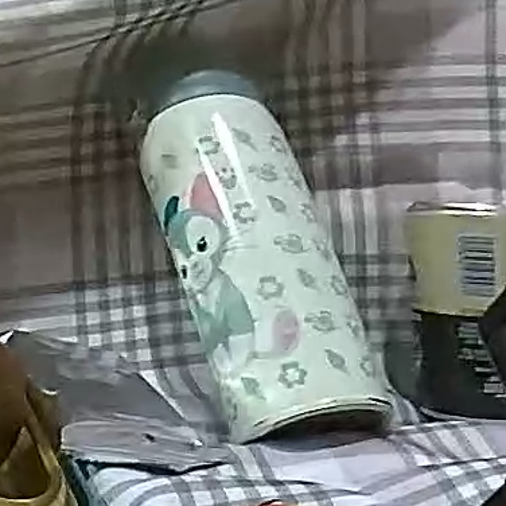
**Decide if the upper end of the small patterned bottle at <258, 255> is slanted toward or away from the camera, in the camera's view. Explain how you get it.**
Ends: upper <181, 75>; lower <325, 442>
Axis, lower to upper (right, down, forward): [-0.29, -0.85, 0.44]
Result: away

